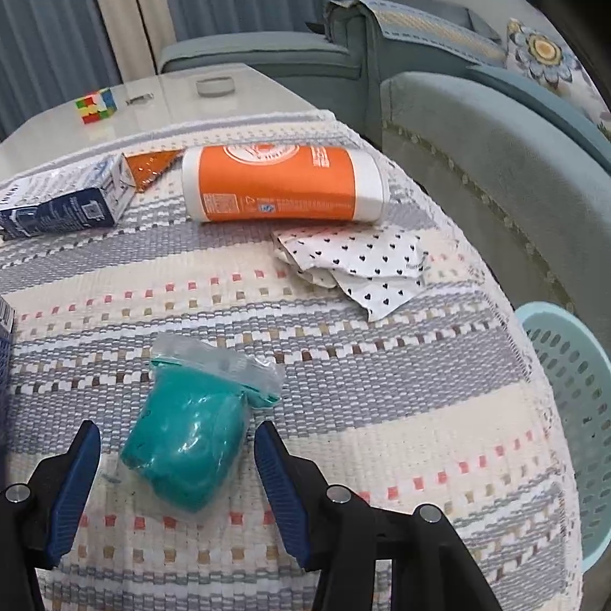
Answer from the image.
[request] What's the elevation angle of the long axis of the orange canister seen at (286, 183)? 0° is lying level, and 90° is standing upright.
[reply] 4 deg
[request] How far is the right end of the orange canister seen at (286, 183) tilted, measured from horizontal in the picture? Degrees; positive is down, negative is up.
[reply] 0
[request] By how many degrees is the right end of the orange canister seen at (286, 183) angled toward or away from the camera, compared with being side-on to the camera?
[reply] 7 deg toward the camera
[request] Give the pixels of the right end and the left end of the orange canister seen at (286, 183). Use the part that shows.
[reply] (388, 189) and (182, 188)
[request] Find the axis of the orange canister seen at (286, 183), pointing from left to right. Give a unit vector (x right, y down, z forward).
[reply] (1.00, 0.07, -0.05)
